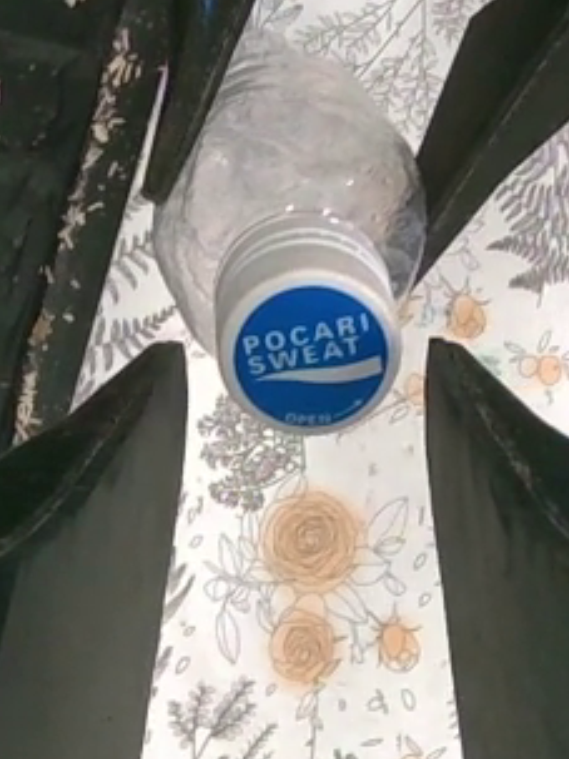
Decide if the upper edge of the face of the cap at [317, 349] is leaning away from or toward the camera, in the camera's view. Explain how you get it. Normal (right, down, forward): (0.05, 0.44, -0.90)
Result: Toward the camera.
